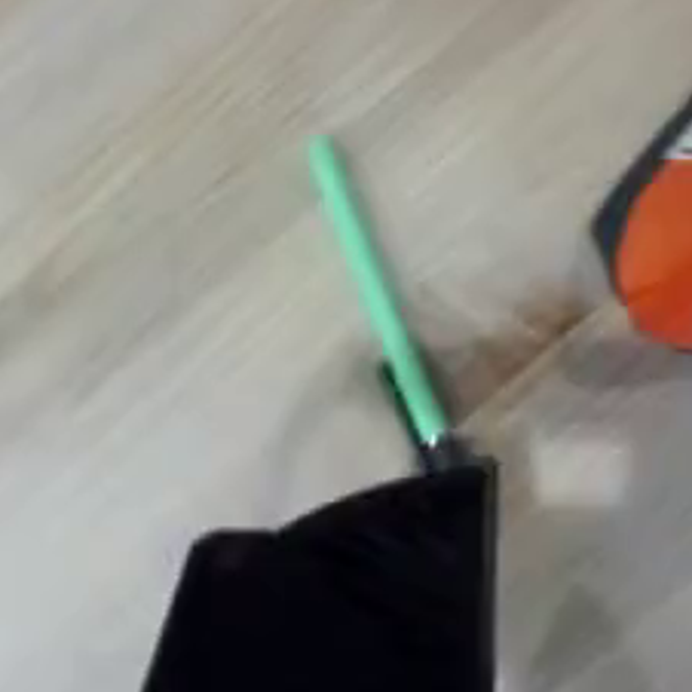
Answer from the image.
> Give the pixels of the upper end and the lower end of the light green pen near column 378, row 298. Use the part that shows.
column 314, row 138 and column 439, row 452
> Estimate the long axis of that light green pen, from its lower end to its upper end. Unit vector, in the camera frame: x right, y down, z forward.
[-0.36, -0.92, 0.17]
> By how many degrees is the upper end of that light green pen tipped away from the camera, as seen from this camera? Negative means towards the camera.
12
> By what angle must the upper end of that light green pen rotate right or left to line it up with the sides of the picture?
Turn it right by 22°.
